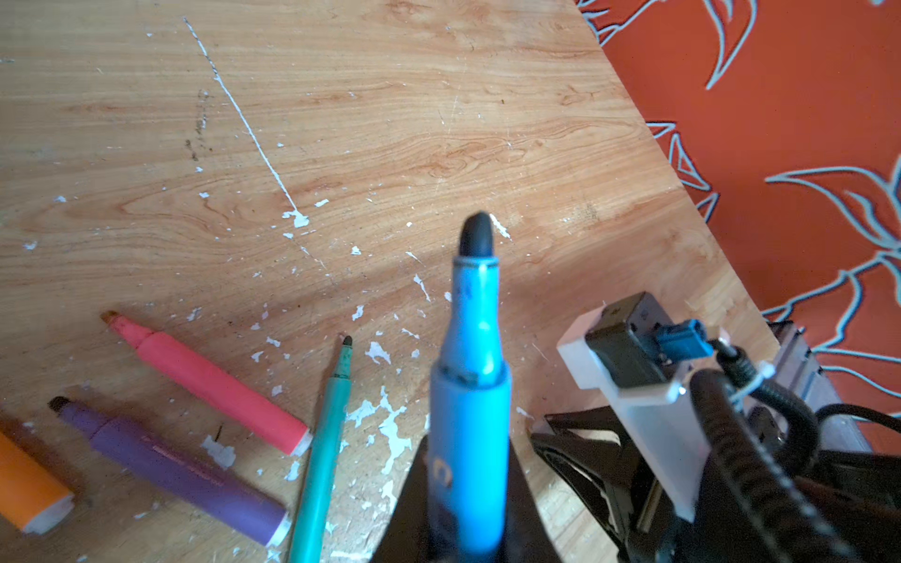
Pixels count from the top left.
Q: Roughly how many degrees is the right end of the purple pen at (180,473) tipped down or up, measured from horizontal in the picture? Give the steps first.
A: Ends: right (287,532); left (49,401)
Result: 29 degrees down
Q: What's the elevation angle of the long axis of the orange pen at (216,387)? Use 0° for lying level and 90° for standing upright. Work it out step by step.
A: Ends: left (103,313); right (307,447)
Axis, right to left (right, down, forward): x=-0.79, y=-0.59, z=-0.14
Up: x=0.39, y=-0.32, z=-0.86
Result: 0 degrees
